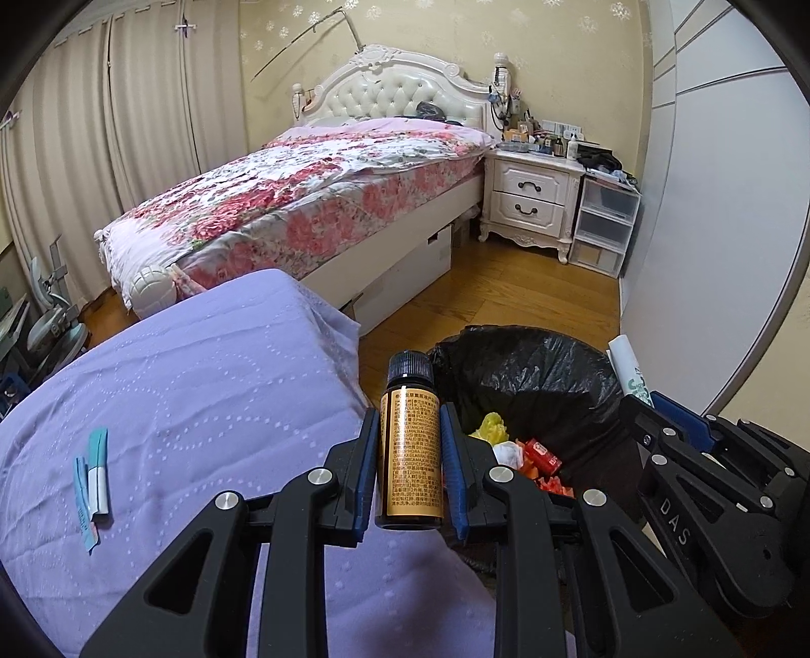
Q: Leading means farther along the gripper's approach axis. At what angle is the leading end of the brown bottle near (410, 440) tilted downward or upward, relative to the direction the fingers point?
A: Up by 34 degrees.
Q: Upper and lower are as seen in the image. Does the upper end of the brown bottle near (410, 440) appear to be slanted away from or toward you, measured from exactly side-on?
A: Away.
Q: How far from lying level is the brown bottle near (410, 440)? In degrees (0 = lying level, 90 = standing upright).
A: 6 degrees.
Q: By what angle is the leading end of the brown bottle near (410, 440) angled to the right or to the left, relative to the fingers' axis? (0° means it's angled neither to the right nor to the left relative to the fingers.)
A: 0 degrees.
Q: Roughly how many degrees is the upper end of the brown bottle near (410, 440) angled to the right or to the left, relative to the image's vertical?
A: 0 degrees.
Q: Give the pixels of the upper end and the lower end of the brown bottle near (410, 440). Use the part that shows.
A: (410, 350) and (411, 529)
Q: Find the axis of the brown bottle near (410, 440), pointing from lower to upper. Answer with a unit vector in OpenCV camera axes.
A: x=0.01, y=-0.74, z=0.68
